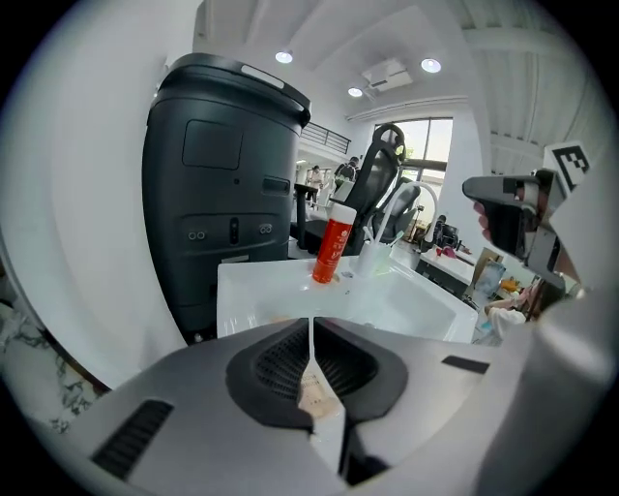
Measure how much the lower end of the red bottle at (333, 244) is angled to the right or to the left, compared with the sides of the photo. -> to the left by 18°
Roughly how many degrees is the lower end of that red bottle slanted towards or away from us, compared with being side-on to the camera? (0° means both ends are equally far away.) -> away from us by 21°
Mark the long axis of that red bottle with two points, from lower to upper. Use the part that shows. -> (320, 283) and (345, 205)
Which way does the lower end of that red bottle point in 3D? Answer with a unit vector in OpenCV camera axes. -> (-0.23, 0.89, 0.40)
